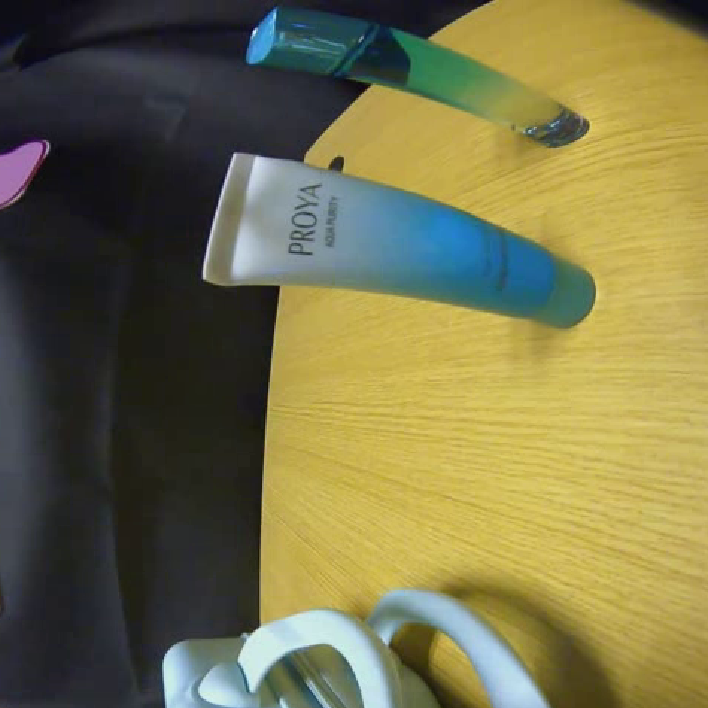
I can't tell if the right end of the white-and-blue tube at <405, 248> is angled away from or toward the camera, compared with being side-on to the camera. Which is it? Away
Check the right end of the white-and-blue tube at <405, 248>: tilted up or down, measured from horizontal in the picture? Down
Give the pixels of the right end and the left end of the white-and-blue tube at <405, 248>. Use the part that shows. <592, 302> and <210, 225>
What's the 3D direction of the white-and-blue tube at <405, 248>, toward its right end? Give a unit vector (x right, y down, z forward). (0.93, 0.09, 0.35)
